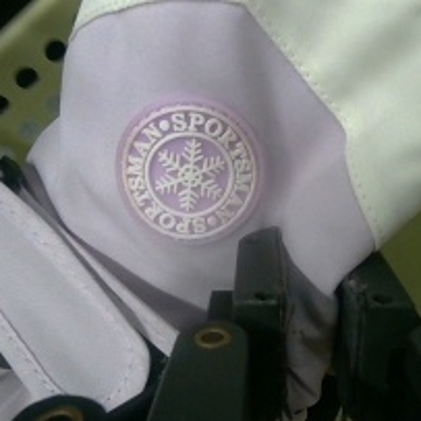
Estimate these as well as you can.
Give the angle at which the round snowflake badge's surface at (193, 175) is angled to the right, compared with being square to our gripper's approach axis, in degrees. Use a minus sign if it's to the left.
3
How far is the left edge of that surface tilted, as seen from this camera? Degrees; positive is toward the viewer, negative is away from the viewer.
-4
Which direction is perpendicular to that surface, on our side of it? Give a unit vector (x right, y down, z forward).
(-0.04, 0.20, -0.98)
